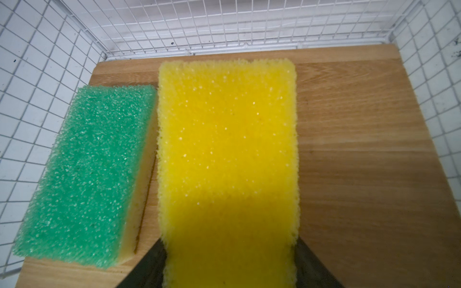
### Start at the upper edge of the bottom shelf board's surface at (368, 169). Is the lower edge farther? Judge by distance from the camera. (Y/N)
N

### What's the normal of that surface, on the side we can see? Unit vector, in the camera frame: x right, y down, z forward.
[-0.11, -0.32, -0.94]

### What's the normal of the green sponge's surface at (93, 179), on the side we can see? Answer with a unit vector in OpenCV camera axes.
[-0.10, -0.31, -0.95]

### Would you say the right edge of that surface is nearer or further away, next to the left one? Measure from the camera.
Nearer

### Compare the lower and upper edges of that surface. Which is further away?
Upper

